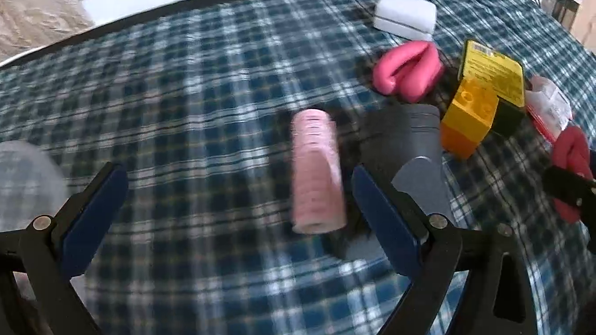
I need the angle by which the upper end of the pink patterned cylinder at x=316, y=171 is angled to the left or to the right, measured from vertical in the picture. 2° to the left
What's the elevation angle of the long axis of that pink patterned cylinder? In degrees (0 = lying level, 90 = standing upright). 1°
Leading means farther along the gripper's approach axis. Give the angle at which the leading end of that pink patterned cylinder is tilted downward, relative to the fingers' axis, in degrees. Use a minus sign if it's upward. -30
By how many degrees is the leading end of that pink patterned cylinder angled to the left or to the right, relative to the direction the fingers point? 7° to the right
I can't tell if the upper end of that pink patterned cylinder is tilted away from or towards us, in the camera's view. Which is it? away from us
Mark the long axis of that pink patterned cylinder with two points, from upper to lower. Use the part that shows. x=312, y=109 and x=317, y=233
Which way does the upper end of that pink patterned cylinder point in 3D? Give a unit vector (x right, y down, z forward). [-0.02, -0.89, 0.46]
